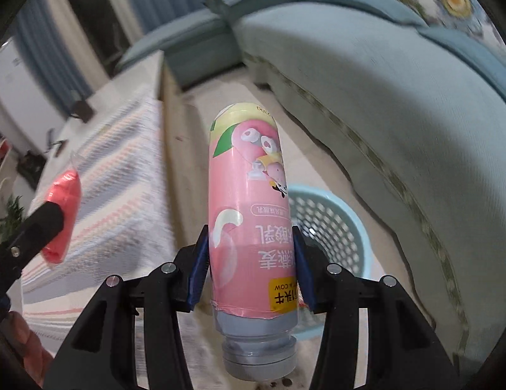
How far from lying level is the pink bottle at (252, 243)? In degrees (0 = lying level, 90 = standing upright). 9°
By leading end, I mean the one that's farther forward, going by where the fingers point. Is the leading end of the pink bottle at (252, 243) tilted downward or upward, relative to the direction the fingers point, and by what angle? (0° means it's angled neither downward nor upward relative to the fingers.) 51° up
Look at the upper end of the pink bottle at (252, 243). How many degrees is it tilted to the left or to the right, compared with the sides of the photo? 5° left
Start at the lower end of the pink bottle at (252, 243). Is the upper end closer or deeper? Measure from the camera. deeper
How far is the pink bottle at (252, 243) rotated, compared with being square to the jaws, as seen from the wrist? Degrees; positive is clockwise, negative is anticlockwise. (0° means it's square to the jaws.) -6
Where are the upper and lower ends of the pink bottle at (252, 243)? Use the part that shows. (242, 103) and (264, 380)
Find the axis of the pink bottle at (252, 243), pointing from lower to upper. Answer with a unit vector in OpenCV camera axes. (-0.08, -0.93, 0.35)
